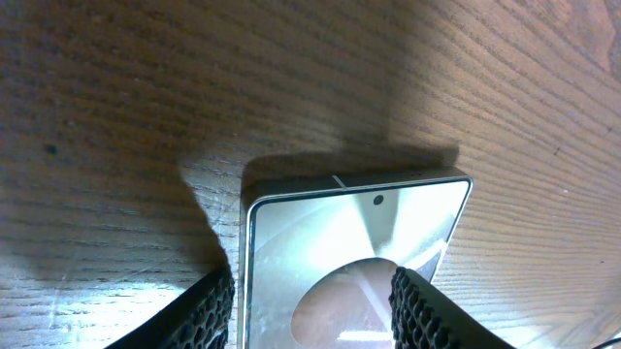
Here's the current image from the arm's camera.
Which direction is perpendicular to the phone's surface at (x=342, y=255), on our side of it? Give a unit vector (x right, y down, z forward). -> x=0.36, y=0.48, z=-0.80
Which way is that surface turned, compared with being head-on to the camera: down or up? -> down
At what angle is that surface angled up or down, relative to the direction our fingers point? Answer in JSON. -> {"direction": "down", "degrees": 5}
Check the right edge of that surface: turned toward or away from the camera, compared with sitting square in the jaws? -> away
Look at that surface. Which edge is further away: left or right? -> the right edge
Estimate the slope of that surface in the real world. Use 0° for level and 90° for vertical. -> 3°
